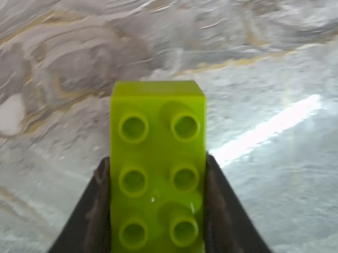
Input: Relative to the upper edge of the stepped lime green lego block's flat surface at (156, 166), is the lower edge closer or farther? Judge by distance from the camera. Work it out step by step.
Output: Normal (right, down, forward): x=0.05, y=0.35, z=-0.94
Result: farther
